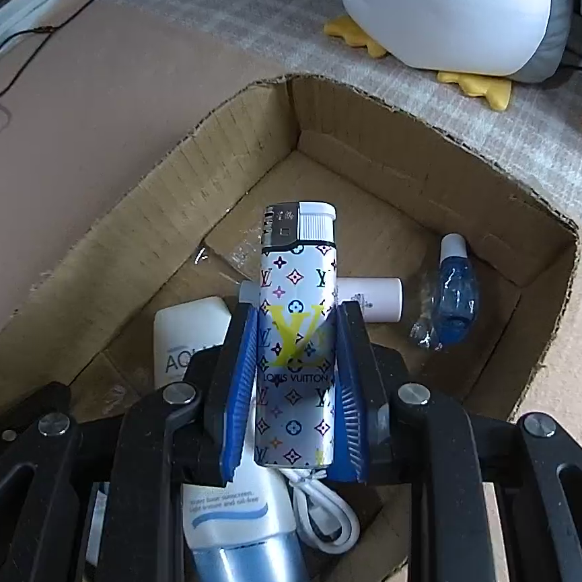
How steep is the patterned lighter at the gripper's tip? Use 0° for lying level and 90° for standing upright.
14°

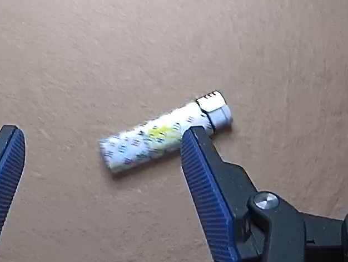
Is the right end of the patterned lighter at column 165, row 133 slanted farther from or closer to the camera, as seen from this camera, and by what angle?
2° farther

